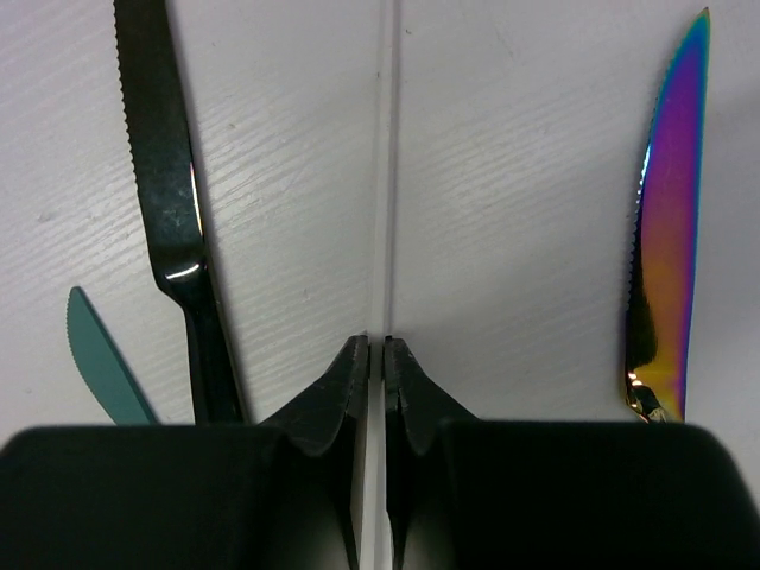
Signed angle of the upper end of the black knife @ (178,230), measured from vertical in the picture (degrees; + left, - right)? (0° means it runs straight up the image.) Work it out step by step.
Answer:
Ends: upper (127,0); lower (224,427)
Result: 13
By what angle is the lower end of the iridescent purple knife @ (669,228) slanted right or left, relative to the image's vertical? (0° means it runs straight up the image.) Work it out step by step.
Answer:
Ends: lower (648,421); upper (691,11)
Result: Left by 6 deg.
